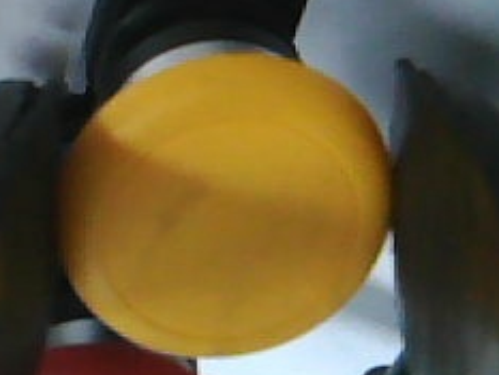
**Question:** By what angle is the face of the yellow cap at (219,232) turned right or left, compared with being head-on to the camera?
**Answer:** Right by 7°.

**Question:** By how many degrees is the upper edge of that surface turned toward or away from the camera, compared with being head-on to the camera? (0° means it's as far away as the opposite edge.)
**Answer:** Toward the camera by 29°.

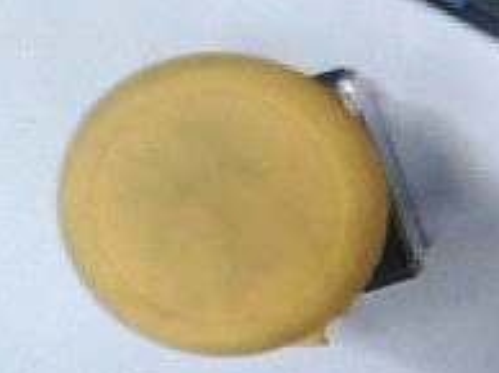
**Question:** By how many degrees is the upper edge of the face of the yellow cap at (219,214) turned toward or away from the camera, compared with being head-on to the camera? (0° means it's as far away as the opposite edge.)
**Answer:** Toward the camera by 4°.

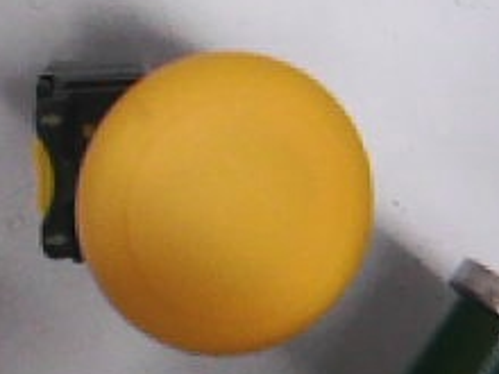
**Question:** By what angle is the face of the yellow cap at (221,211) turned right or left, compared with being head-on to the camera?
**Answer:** Right by 13°.

